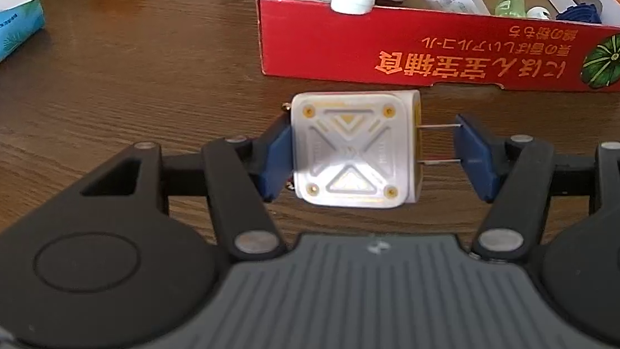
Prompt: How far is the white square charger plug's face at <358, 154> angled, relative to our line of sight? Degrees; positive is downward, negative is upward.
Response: 13

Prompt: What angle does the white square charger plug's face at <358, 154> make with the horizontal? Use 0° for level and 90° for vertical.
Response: 55 deg

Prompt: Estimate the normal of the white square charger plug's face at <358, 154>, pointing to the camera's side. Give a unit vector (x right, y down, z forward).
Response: x=-0.20, y=0.26, z=-0.94

